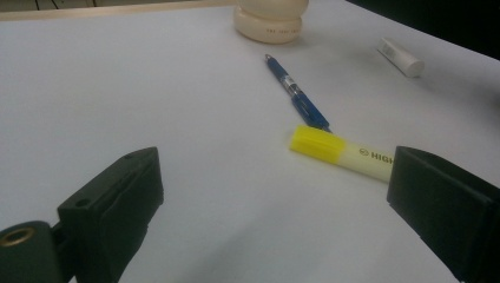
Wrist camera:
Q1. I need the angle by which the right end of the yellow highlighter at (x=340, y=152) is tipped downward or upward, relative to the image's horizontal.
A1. 20° down

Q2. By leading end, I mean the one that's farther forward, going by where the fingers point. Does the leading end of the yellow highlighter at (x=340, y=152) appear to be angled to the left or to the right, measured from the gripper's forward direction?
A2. left

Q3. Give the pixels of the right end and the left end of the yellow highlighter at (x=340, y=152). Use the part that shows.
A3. (x=392, y=171) and (x=294, y=135)

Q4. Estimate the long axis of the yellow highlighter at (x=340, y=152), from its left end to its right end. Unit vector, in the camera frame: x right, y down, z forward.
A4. x=0.92, y=0.35, z=-0.15

